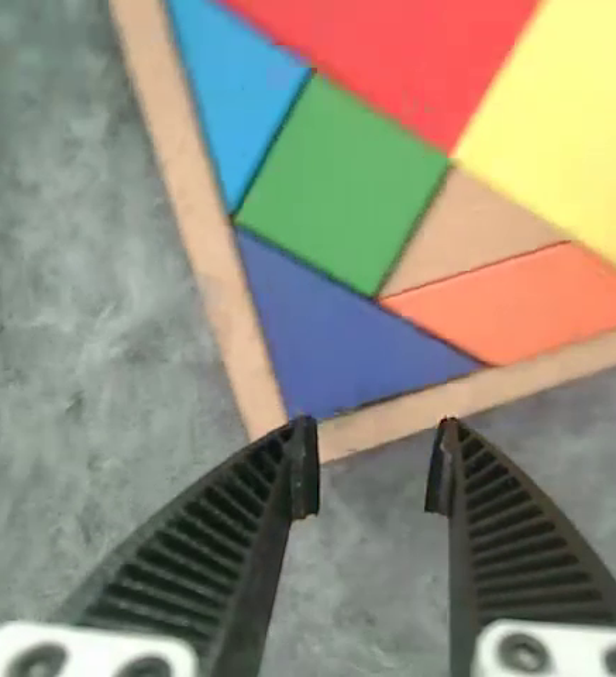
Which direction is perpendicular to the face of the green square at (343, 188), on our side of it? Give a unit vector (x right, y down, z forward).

(0.09, 0.20, -0.98)

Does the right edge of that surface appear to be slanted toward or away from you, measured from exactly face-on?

away from me

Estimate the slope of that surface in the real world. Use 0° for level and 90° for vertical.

2 deg

